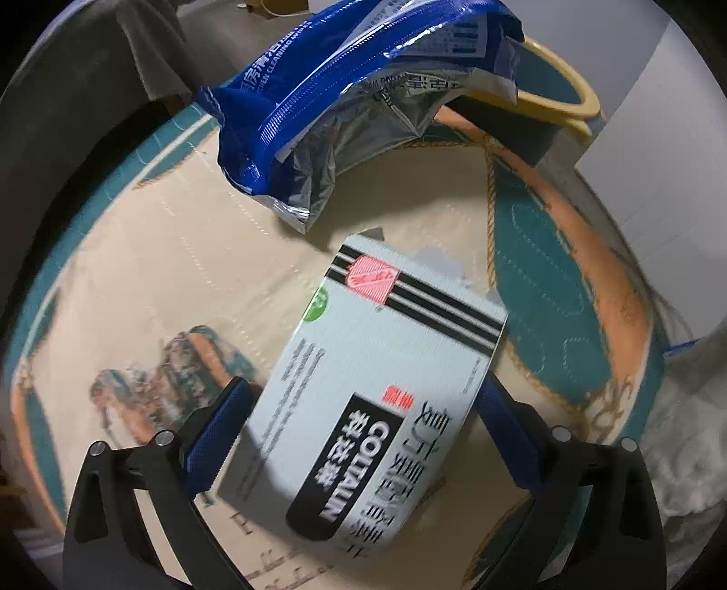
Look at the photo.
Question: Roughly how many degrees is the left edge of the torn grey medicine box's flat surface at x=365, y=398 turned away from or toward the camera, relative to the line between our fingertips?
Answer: 3 deg away

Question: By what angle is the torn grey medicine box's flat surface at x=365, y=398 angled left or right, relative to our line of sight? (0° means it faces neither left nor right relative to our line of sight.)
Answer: 2 deg left

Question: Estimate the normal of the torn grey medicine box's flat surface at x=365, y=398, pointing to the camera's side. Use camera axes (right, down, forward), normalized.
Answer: (-0.04, -0.27, -0.96)

